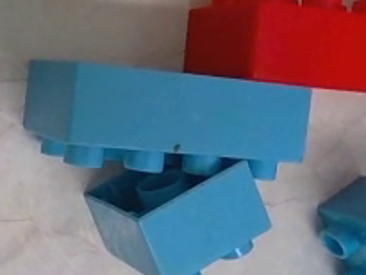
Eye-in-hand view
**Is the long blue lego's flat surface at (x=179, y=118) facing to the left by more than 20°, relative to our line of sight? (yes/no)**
no

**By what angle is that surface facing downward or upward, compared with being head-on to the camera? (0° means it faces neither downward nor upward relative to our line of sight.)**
down by 7°

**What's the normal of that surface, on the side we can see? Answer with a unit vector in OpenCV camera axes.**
(0.51, 0.12, -0.85)

